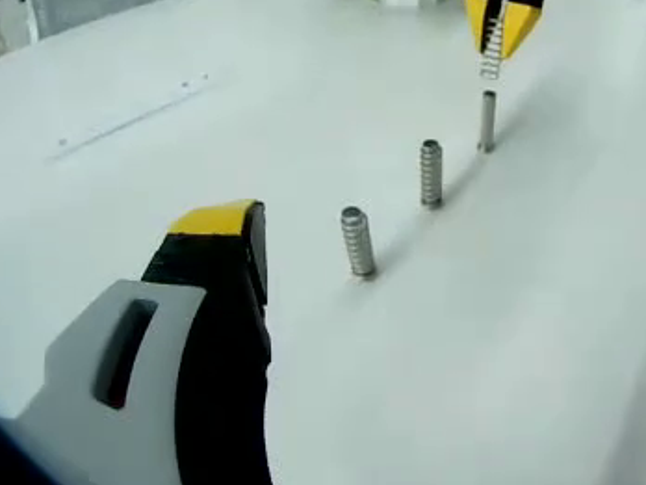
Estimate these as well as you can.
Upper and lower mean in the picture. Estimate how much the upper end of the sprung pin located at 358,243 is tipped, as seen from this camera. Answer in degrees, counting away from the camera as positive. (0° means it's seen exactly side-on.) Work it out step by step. Ends: upper 350,206; lower 367,280
Axis, lower to upper (right, down, forward): x=-0.17, y=-0.64, z=-0.75
Result: -50
